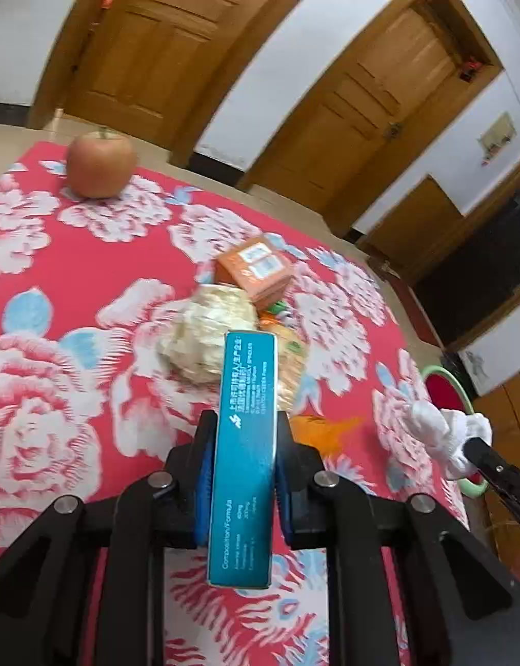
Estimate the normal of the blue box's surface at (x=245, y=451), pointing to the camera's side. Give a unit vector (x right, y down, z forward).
x=0.09, y=-0.56, z=-0.82
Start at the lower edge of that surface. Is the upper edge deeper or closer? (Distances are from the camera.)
Deeper.
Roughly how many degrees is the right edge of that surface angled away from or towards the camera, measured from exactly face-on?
Away from the camera by 3 degrees.
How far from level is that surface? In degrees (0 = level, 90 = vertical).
29 degrees.
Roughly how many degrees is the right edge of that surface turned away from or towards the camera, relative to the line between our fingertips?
Away from the camera by 3 degrees.
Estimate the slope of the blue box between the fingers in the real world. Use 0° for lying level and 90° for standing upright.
8 degrees.
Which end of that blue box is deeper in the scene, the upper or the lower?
The upper end.
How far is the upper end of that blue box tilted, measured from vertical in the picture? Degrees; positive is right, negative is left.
4
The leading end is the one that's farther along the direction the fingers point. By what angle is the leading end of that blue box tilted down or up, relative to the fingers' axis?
Up by 41 degrees.
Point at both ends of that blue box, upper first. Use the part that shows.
(x=253, y=331) and (x=234, y=587)
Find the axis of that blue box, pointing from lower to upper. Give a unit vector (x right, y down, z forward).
x=0.04, y=-0.82, z=0.57
